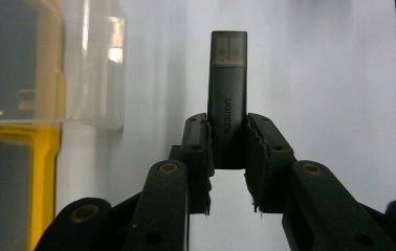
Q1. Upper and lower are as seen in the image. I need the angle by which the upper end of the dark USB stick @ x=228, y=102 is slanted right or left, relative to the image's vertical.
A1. 0 deg

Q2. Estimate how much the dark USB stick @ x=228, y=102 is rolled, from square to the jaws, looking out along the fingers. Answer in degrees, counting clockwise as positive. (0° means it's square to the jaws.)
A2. 0

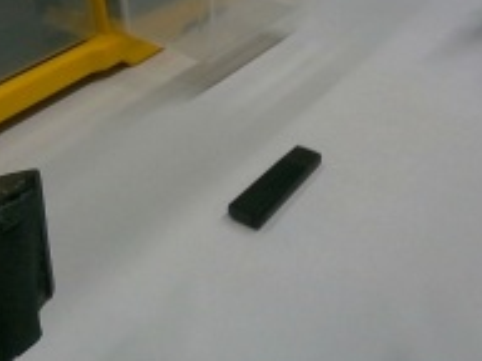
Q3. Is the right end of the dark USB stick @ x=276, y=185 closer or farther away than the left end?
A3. farther away

